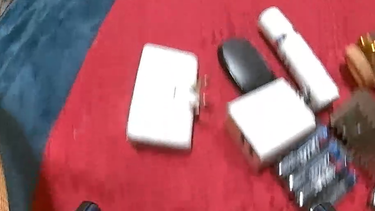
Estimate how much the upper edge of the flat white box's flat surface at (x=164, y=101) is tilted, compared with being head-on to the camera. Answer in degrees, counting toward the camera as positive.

-27

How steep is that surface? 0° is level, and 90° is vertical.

11 degrees

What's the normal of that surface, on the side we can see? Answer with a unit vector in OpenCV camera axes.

[0.19, -0.44, -0.88]

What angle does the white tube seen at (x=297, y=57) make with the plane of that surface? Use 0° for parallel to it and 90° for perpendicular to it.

4 degrees

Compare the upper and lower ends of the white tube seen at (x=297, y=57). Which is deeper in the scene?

upper

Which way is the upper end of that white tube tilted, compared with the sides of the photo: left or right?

left

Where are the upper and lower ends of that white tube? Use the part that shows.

(x=262, y=11) and (x=329, y=106)

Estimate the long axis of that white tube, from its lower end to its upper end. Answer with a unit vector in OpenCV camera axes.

[-0.41, -0.82, 0.39]

